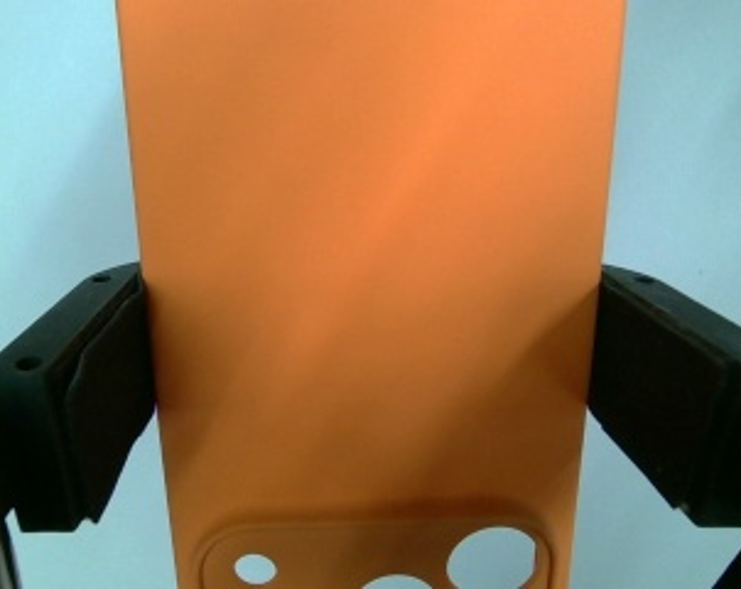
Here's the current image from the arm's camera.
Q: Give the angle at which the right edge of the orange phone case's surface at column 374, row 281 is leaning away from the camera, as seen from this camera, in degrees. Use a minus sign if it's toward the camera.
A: 7
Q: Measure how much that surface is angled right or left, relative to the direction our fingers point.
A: right by 2 degrees
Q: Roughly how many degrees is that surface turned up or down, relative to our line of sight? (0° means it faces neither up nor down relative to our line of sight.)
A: down by 11 degrees
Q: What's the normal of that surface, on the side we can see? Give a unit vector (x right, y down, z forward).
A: (0.11, 0.22, -0.97)
